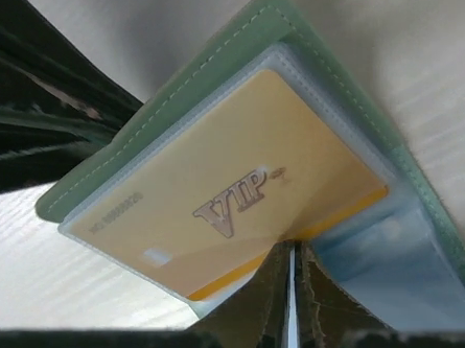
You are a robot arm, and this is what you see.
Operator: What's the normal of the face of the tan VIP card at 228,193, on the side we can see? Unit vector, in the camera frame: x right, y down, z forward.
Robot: x=-0.06, y=0.61, z=-0.79
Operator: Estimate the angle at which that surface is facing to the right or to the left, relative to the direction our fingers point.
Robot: 3° right.
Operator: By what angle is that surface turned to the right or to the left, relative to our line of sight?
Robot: 5° left.
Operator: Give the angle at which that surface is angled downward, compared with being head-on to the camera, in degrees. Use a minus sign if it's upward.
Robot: 40
